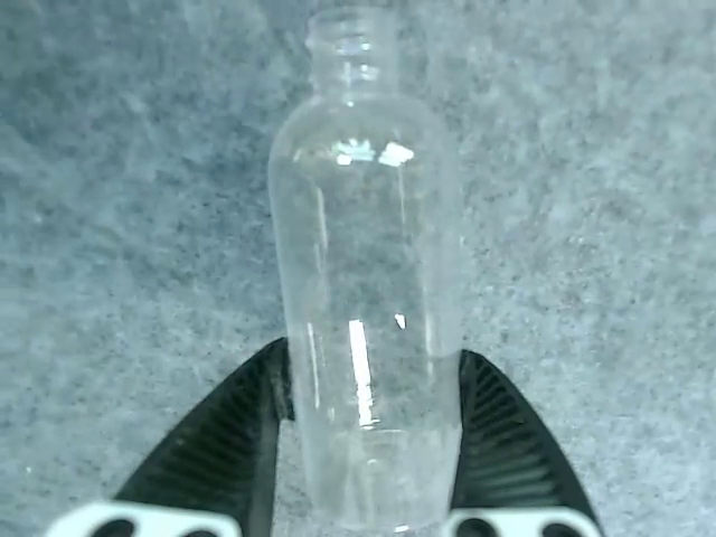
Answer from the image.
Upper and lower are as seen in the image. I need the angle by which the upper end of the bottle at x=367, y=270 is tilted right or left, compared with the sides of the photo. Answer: 0°
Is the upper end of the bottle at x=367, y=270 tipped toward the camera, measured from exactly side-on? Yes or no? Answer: Yes
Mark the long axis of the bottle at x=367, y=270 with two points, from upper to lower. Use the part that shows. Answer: x=365, y=7 and x=368, y=534
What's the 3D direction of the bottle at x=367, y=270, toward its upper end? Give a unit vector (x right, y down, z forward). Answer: x=-0.01, y=-0.97, z=-0.22
